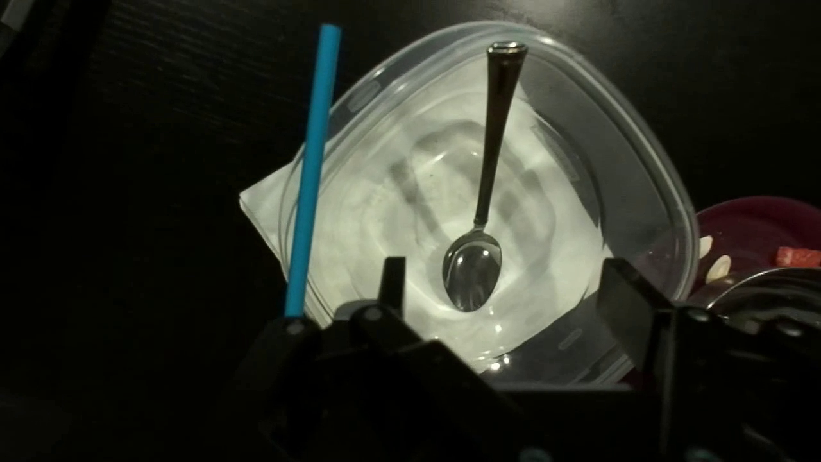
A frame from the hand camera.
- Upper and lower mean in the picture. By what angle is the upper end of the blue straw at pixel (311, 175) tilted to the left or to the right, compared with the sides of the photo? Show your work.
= Ends: upper (331, 24); lower (292, 318)
Result: 8 deg right
